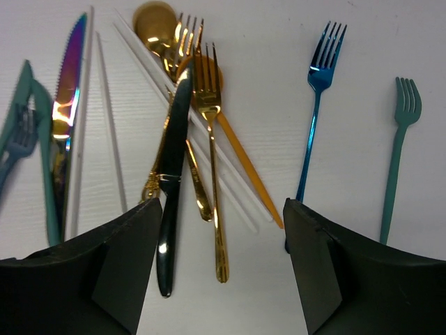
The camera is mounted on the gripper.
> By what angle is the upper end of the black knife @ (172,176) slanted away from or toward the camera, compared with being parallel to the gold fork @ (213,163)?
0°
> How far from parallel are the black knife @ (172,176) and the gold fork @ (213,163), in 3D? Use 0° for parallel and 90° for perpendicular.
11°
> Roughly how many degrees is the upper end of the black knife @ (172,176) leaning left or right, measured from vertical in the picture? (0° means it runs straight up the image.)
5° right
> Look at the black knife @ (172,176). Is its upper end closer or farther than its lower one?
closer
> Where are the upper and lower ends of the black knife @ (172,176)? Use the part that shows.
(182,60) and (162,296)
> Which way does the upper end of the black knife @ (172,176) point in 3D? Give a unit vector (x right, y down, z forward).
x=0.10, y=-0.99, z=-0.07
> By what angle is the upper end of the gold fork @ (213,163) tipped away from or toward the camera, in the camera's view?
6° toward
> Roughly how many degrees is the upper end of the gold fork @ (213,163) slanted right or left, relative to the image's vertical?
5° left
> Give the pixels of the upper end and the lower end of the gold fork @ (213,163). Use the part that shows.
(203,44) and (223,282)
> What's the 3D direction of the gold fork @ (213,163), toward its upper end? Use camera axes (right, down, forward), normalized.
x=-0.08, y=-0.99, z=-0.10
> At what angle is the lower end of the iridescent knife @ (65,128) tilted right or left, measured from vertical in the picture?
5° left
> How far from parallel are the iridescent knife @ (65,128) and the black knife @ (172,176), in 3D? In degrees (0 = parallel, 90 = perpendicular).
4°
